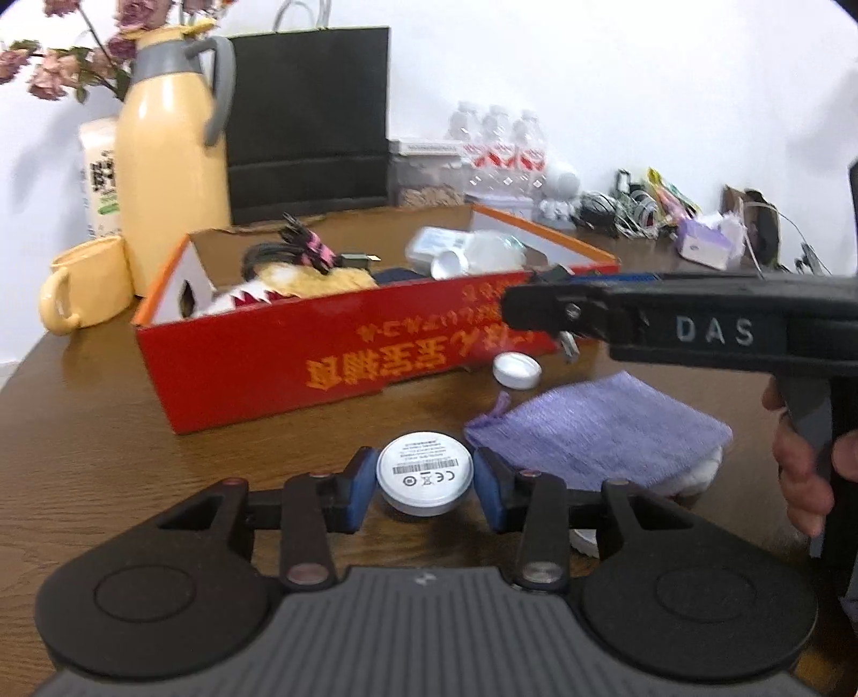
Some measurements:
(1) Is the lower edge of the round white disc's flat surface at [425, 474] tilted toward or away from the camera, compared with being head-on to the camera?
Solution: toward the camera
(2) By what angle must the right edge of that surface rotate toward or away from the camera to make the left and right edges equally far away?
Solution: turn it away from the camera by 2°
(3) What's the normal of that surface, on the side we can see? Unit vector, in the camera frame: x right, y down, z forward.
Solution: x=-0.02, y=-0.78, z=-0.62
